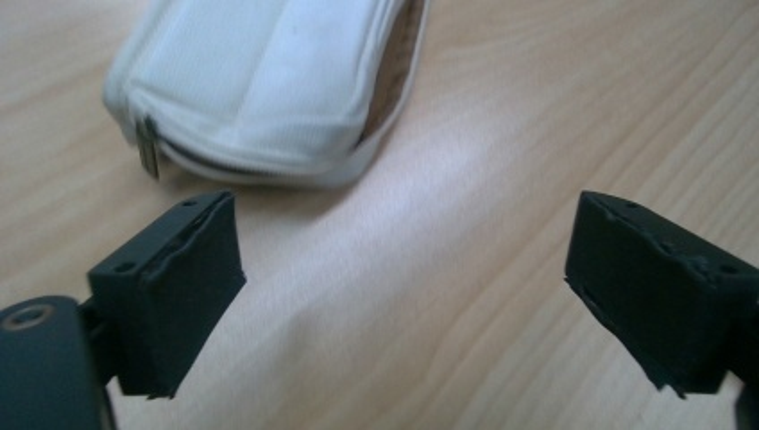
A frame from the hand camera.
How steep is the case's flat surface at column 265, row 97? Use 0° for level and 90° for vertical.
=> 11 degrees.
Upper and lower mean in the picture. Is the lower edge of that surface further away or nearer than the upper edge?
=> Nearer.
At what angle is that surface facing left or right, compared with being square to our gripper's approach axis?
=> 3 degrees right.
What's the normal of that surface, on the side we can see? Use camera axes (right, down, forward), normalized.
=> [0.04, -0.21, -0.98]
